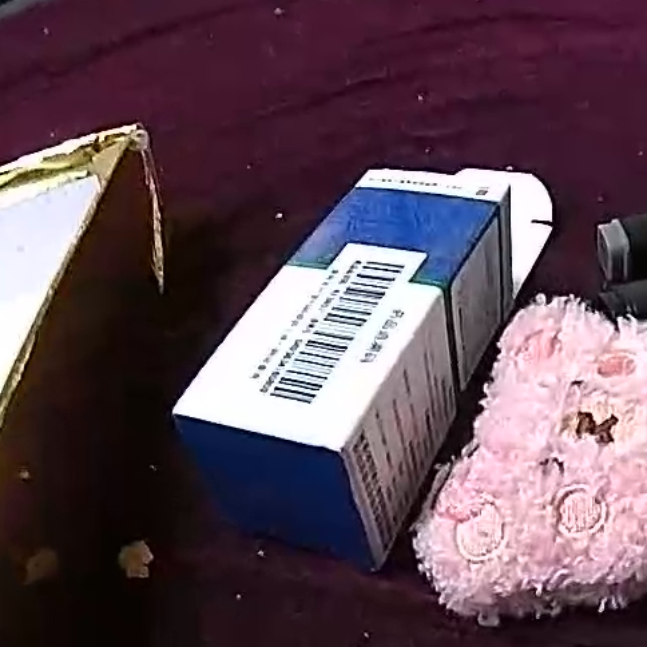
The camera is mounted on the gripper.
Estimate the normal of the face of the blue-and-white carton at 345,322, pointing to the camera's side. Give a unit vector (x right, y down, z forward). [-0.23, -0.74, -0.63]
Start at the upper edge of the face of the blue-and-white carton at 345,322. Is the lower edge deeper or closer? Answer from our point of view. closer
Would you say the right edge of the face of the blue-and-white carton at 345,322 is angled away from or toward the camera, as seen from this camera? toward
